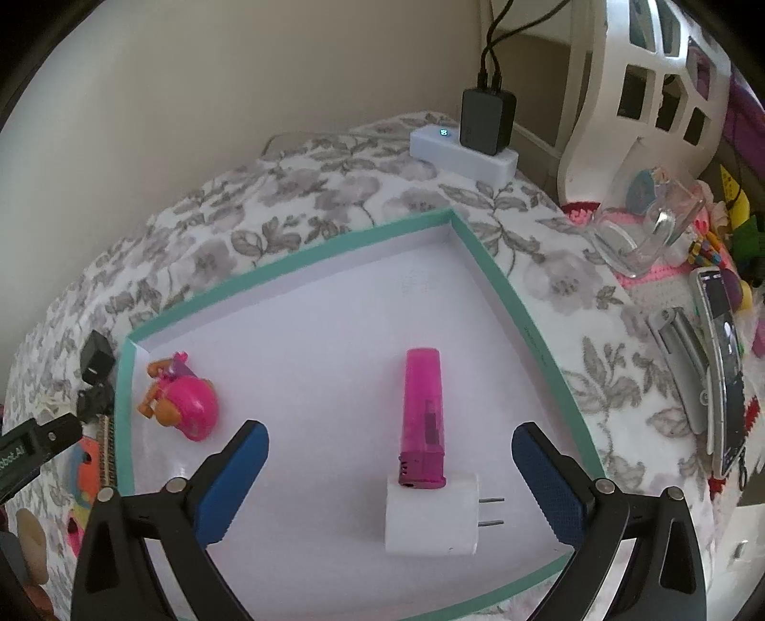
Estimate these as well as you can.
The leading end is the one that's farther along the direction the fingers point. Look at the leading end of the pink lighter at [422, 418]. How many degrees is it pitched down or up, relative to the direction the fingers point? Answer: 29° up.
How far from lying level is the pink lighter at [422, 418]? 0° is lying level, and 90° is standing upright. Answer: 18°.
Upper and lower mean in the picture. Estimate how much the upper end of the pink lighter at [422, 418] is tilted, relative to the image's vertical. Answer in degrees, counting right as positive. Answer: 0
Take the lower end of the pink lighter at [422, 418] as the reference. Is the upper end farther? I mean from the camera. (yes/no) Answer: Yes.
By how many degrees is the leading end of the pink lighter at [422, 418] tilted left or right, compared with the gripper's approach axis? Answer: 5° right.
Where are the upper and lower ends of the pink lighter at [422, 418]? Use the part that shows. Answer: [422, 348] and [421, 488]
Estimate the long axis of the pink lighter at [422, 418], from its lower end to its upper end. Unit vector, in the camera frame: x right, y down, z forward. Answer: x=0.09, y=-0.63, z=0.77
